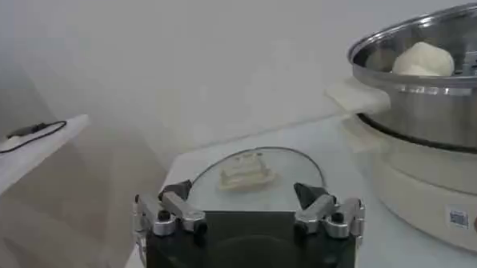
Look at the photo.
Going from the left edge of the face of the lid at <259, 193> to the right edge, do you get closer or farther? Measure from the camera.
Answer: Closer.
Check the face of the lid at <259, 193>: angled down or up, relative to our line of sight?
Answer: Up.
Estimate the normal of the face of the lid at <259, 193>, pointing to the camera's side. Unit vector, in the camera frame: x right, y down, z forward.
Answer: [-0.28, -0.84, -0.46]
